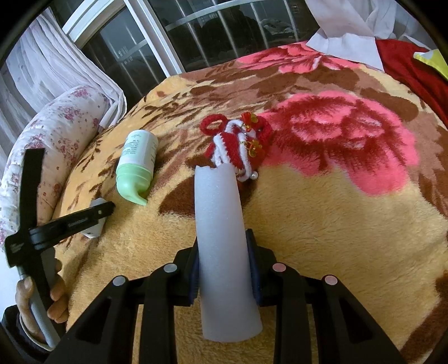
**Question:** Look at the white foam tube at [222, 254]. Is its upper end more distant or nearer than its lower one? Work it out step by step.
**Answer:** Ends: upper [213, 164]; lower [233, 342]
Axis, lower to upper (right, down, forward): x=-0.11, y=-0.85, z=0.52
Result: more distant

